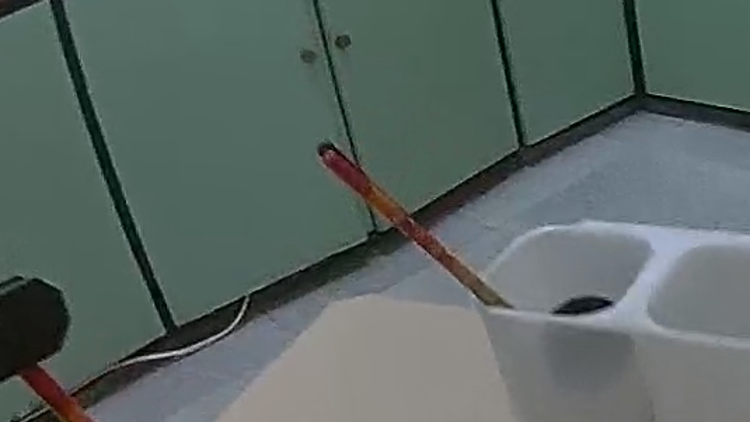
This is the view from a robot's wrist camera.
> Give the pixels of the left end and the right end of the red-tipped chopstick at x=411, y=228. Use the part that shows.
x=319, y=145 and x=505, y=310
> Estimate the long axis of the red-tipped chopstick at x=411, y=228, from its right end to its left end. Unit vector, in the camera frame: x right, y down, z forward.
x=-0.69, y=-0.59, z=-0.42
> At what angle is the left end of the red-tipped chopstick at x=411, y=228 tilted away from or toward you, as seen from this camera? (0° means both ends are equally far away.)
28° toward me
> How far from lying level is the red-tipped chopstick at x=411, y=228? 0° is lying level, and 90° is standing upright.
60°
